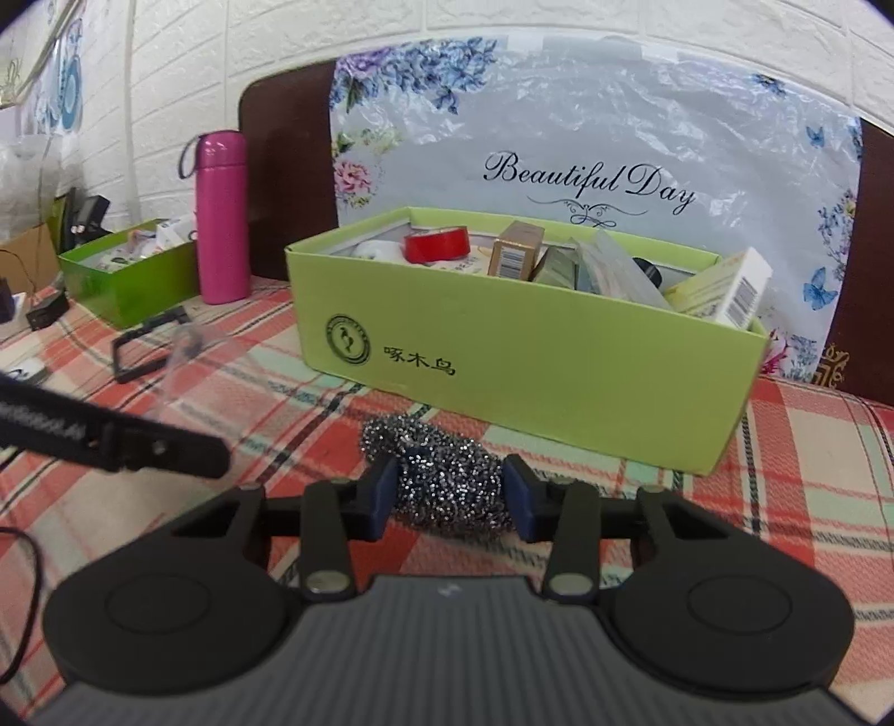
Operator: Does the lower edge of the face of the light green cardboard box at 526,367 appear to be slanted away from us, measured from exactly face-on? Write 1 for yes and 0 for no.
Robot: 1
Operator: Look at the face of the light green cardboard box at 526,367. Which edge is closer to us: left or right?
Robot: Right
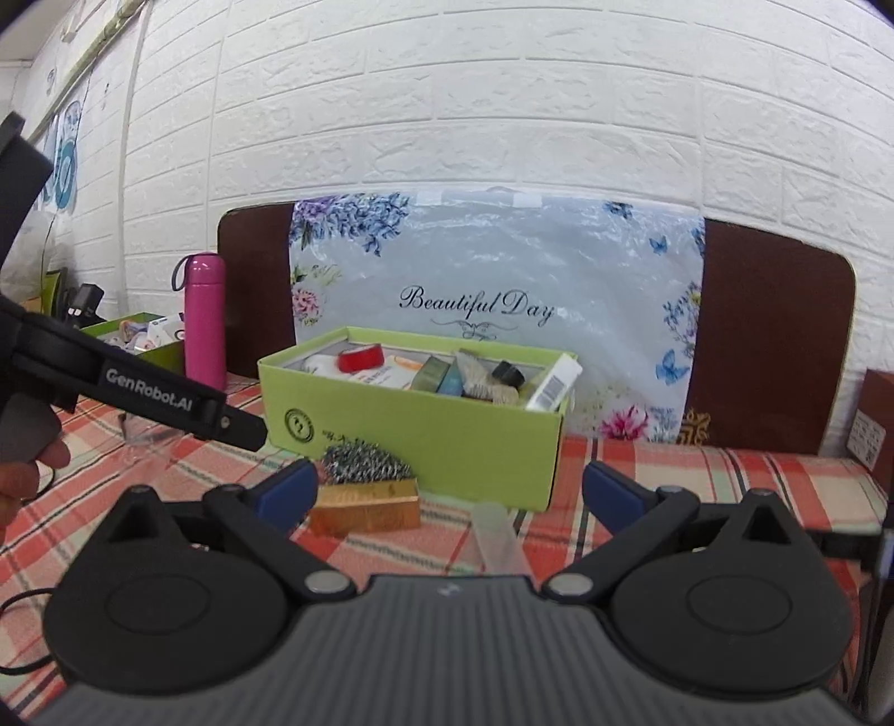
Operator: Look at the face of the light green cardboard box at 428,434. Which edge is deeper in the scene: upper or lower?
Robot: Lower
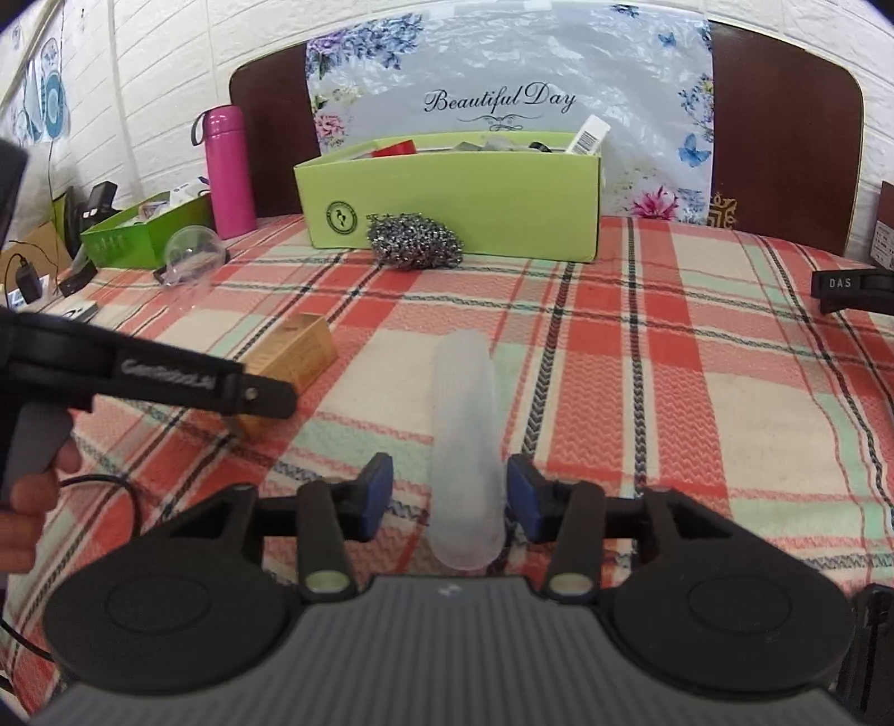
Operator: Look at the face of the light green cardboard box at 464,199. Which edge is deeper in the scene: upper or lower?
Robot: Lower
